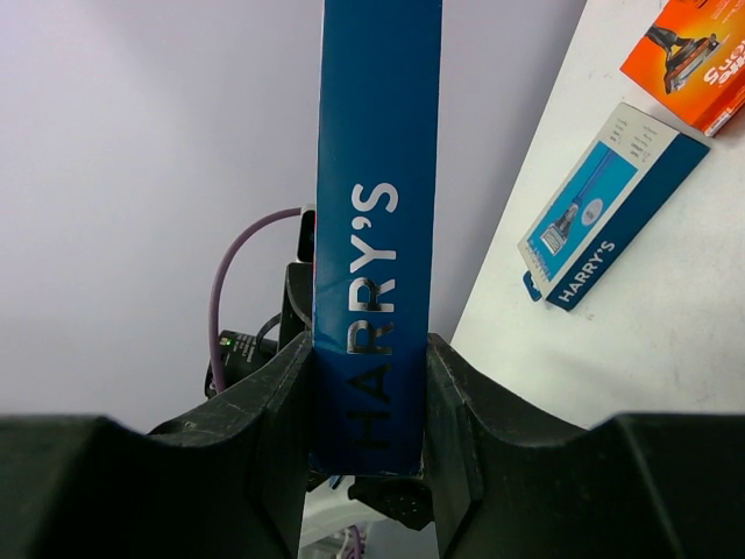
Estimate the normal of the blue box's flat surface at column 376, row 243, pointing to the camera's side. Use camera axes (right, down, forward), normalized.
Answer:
(0.00, 0.02, -1.00)
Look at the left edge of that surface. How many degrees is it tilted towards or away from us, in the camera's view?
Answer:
towards us by 1°
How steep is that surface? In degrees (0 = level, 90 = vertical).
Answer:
79°
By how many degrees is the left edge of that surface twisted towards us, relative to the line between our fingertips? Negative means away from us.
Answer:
-1
